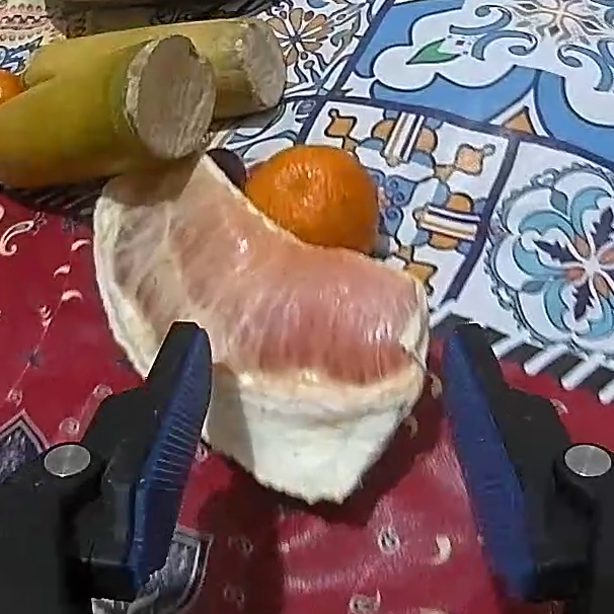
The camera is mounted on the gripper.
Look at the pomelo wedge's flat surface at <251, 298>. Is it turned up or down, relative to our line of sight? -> Up
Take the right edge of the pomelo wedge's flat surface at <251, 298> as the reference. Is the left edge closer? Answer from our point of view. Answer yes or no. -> No
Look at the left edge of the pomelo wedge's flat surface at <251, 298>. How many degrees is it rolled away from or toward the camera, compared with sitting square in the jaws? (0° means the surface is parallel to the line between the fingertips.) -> 27 degrees away from the camera
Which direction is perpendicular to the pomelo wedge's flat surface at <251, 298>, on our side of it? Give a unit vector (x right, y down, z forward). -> (-0.46, -0.37, -0.81)
